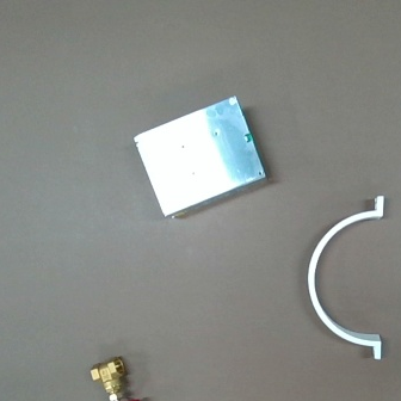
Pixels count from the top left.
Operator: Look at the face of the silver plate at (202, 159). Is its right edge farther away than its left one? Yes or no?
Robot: No.
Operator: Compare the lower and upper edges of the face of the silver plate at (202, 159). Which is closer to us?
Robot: The lower edge.
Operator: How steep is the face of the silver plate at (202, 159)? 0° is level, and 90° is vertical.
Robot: 1°.
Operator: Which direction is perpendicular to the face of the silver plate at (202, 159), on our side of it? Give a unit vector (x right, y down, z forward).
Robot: [-0.20, -0.07, -0.98]
